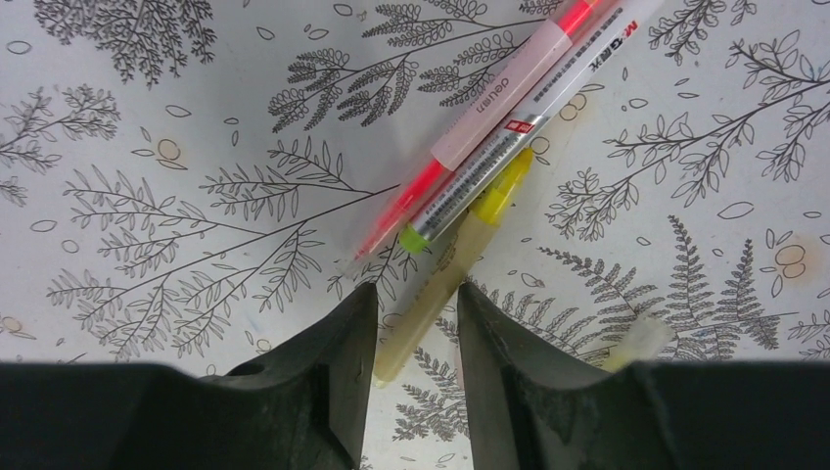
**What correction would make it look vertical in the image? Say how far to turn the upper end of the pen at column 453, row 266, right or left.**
turn it left by 34 degrees

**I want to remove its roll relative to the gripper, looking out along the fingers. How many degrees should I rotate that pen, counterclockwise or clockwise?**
turn it counterclockwise by 31 degrees

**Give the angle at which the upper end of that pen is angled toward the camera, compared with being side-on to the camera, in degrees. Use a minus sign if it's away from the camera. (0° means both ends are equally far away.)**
27

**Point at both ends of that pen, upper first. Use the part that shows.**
column 531, row 149 and column 375, row 383

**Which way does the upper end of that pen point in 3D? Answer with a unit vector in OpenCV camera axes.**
x=0.47, y=-0.79, z=-0.40

